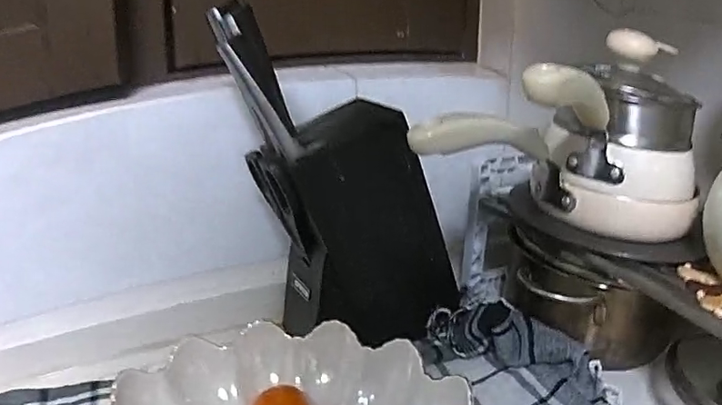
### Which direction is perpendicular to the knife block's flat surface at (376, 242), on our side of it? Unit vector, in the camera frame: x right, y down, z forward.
x=0.41, y=0.29, z=-0.86

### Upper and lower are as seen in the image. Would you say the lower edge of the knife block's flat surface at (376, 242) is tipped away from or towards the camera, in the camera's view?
Away

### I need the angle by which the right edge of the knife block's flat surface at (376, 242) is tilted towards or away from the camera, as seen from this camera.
Away by 28 degrees

